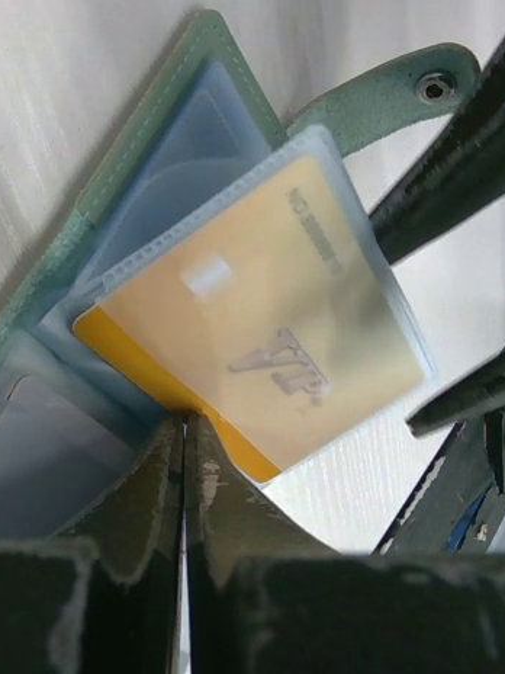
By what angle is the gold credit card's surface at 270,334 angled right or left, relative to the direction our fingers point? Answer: Right by 18°.
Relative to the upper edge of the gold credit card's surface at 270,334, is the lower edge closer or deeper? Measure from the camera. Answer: Deeper.
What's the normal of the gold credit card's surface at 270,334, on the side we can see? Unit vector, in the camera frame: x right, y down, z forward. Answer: [0.37, 0.61, -0.70]
